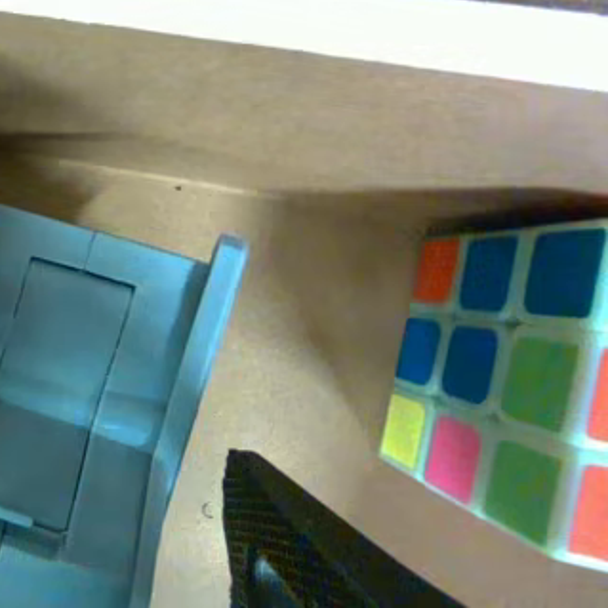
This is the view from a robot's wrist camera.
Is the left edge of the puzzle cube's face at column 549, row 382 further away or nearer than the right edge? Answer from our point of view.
further away
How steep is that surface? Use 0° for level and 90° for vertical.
88°
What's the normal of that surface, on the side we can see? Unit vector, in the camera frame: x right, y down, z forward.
[-0.91, -0.19, -0.36]
